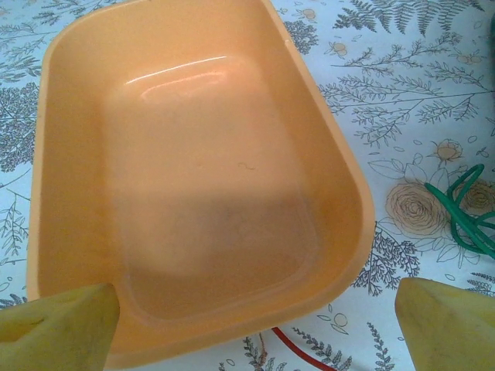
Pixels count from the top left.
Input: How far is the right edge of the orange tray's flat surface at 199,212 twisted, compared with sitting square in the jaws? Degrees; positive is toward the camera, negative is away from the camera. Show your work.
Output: Normal (right, down, forward): [-0.09, -0.43, -0.90]
Line between the fingertips: [1.00, -0.02, -0.02]
Result: 4
